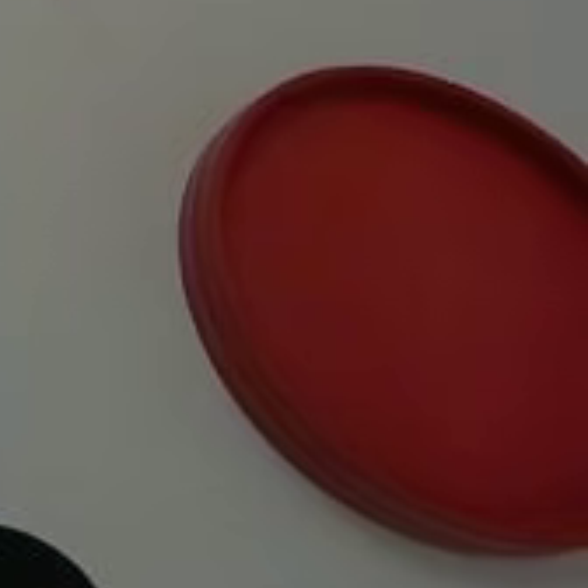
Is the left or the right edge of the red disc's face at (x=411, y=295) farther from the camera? The right edge
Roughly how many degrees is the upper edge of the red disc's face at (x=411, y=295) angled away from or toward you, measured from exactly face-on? 17° away from me
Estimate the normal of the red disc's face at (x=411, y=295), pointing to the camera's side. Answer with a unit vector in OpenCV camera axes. (0.51, -0.24, -0.83)
